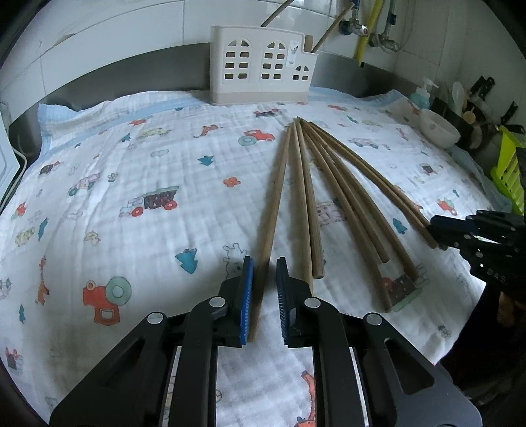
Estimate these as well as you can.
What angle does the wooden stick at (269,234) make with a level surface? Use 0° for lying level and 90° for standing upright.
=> 1 deg.
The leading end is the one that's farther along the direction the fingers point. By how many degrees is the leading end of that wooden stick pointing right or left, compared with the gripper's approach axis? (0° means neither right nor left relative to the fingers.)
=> Right by 12 deg.
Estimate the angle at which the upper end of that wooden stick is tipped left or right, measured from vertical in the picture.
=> Right by 11 deg.
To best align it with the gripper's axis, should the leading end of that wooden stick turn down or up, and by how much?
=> Turn it down by 35 deg.
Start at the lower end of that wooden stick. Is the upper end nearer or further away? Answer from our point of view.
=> Further away.
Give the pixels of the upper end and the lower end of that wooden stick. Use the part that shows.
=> (288,126) and (248,341)
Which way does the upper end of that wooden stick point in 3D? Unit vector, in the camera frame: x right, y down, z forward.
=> (0.17, -0.76, 0.63)
